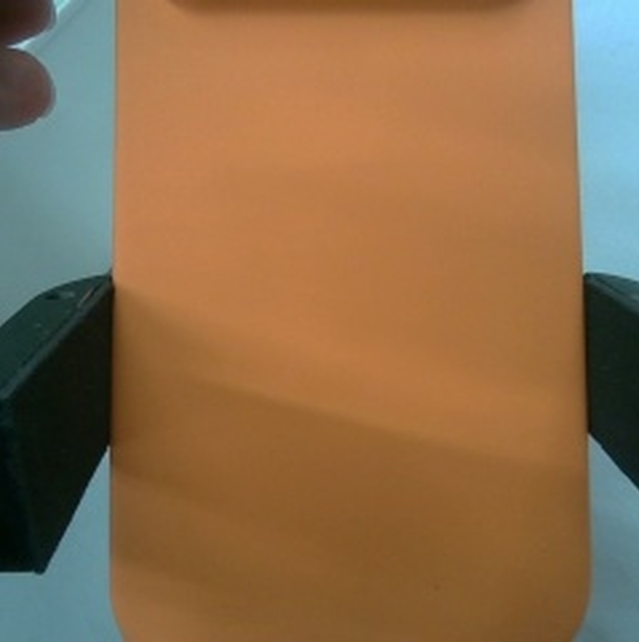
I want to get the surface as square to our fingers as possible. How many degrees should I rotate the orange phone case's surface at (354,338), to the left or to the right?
turn it 3 degrees to the right
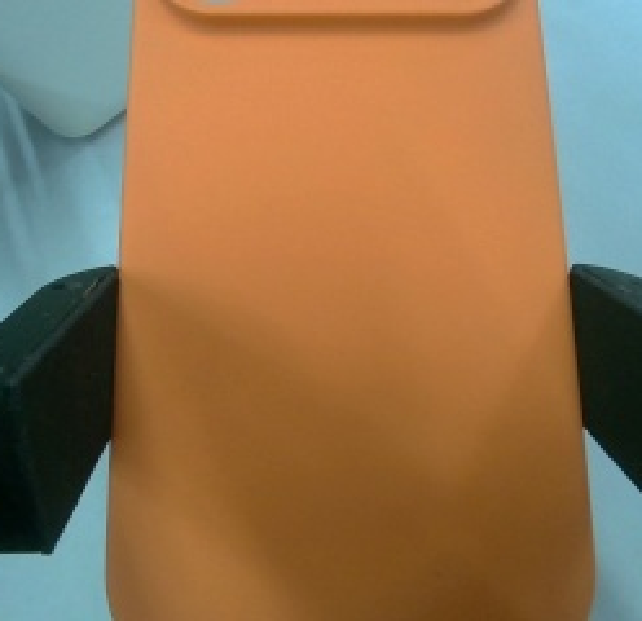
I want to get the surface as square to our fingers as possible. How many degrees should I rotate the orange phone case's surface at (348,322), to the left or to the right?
0 degrees
